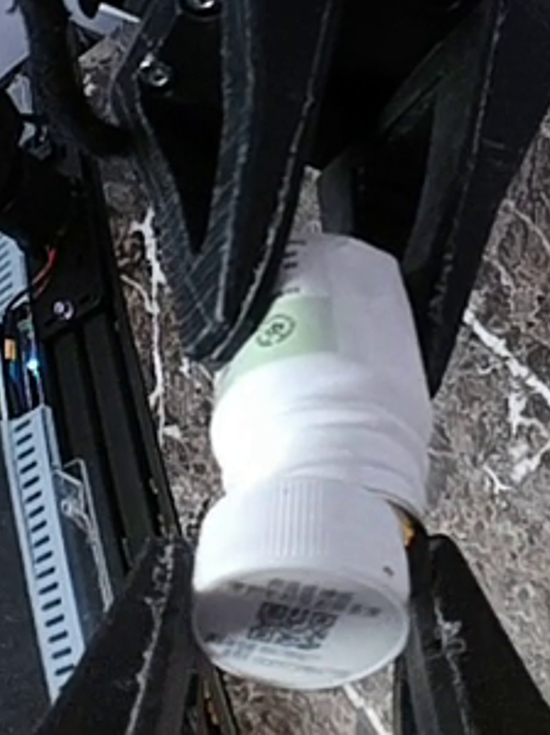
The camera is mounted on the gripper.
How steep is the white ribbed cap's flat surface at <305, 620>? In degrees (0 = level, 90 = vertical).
59 degrees.
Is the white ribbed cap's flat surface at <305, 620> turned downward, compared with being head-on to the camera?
Yep.
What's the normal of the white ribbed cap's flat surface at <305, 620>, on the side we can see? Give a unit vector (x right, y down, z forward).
(-0.02, 0.58, -0.81)
